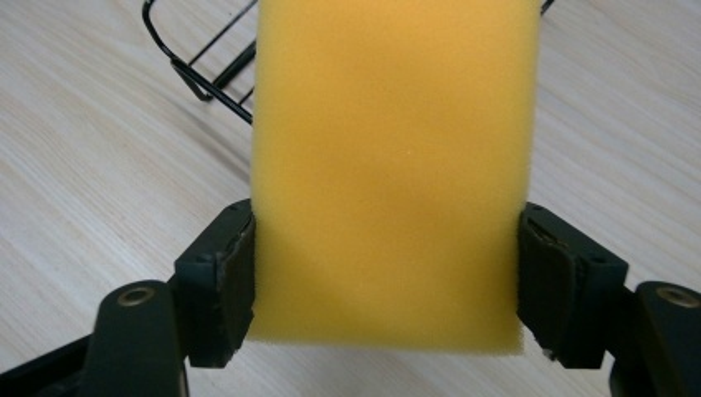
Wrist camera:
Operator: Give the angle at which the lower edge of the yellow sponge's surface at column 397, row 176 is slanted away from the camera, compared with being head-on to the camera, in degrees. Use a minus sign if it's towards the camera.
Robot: 0
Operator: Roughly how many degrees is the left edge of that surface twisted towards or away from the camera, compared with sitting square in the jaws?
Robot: Away from the camera by 3°.
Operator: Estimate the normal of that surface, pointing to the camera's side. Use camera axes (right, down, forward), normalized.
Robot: x=-0.05, y=0.06, z=-1.00
